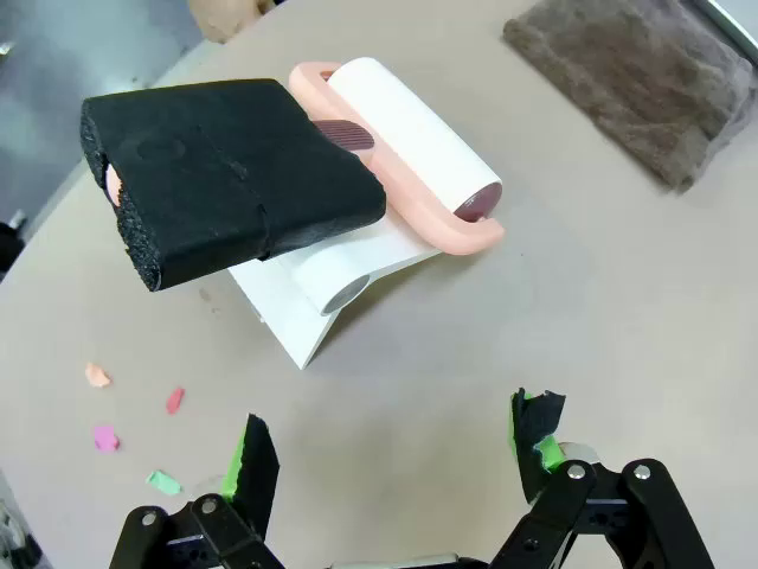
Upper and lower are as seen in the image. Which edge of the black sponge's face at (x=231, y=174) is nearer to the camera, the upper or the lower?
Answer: Lower.
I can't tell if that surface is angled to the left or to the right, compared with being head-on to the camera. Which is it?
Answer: Right.
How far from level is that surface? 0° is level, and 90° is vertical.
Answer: 45°.
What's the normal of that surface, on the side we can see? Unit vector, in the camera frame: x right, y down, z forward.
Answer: [0.47, -0.54, -0.70]
